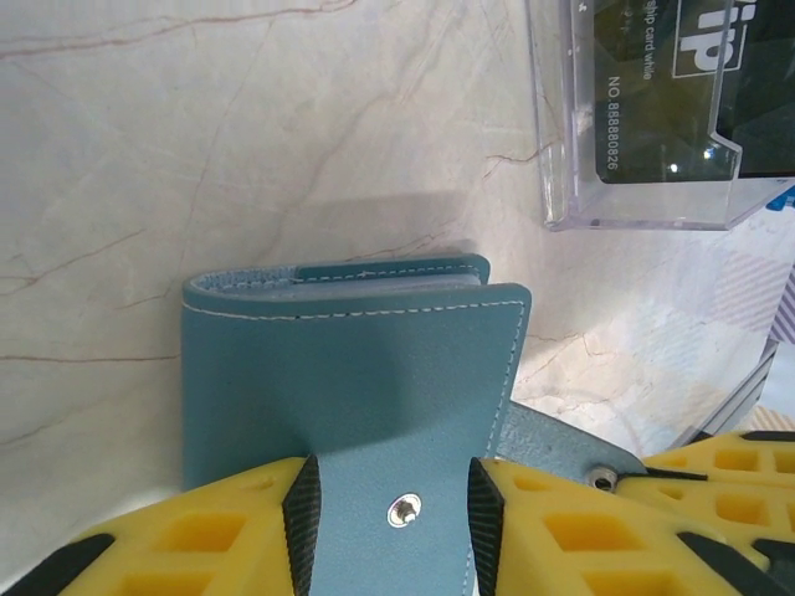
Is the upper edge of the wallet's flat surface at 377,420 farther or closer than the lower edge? Closer.
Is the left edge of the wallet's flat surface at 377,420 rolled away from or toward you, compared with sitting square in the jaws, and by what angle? Toward by 29 degrees.
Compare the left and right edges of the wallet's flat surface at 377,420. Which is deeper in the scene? Right.
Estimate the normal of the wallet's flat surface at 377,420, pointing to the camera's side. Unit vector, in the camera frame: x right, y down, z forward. x=0.50, y=0.31, z=-0.81
